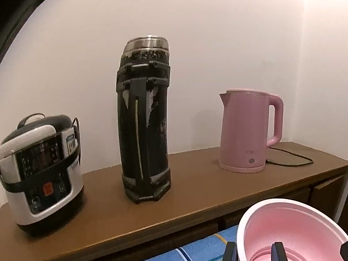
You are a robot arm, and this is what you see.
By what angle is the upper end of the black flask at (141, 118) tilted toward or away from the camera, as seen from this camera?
toward the camera by 3°
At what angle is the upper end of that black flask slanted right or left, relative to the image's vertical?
left by 1°
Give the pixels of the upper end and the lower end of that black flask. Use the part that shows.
(147, 35) and (150, 201)
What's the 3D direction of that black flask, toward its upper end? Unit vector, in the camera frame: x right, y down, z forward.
[-0.04, -0.99, -0.12]
